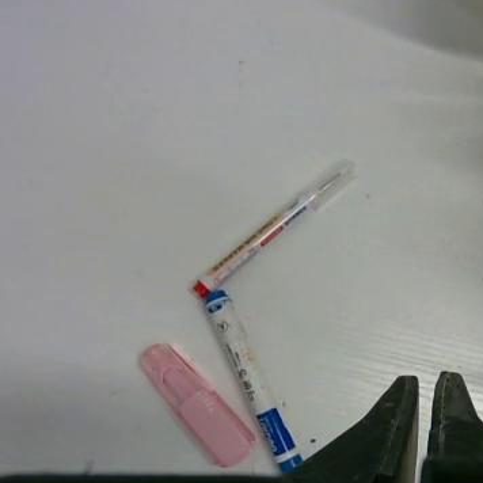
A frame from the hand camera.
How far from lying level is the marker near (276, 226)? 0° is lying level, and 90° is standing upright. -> 5°
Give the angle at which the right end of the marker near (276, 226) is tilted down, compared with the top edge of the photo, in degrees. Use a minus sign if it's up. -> -39
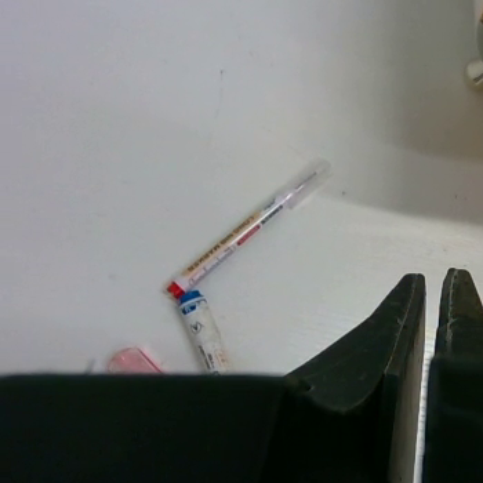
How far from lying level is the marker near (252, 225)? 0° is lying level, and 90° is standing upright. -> 4°
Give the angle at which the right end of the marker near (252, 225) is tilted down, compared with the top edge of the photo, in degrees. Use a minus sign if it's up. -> -39
